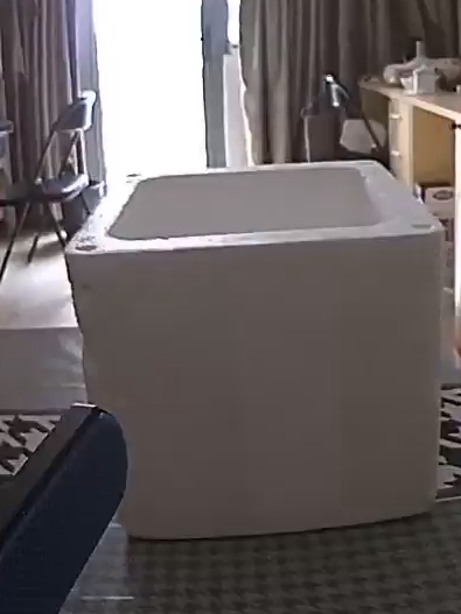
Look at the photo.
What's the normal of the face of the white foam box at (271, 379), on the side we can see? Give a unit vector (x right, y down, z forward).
x=0.01, y=0.37, z=-0.93
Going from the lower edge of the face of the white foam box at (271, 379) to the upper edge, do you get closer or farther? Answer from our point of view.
Closer.
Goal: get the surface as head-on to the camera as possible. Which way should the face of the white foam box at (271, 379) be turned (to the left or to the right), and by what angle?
Turn it 4° left.
